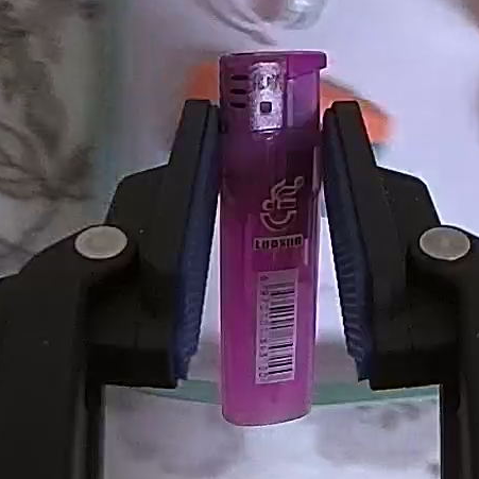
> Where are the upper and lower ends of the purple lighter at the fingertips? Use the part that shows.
(266, 51) and (271, 425)
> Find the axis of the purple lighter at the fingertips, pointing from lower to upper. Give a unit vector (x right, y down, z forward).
[-0.02, -0.93, -0.37]
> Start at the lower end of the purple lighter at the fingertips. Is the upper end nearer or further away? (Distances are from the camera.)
nearer
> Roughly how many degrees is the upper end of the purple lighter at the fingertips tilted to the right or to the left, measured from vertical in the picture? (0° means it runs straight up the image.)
1 deg to the left
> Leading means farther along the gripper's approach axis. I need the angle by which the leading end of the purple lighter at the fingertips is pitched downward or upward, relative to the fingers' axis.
72 deg upward
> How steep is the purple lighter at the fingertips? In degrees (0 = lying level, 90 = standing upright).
23 deg
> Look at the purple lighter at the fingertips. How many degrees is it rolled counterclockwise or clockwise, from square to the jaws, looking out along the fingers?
1 deg counterclockwise
